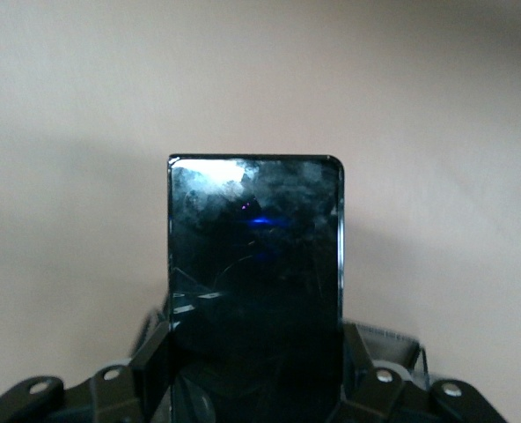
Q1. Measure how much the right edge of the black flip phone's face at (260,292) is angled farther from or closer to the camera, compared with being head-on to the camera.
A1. 4° closer

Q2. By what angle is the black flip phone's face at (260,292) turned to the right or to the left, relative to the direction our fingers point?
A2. 0°

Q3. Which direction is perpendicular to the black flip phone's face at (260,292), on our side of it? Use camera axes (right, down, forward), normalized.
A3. x=-0.06, y=0.04, z=-1.00

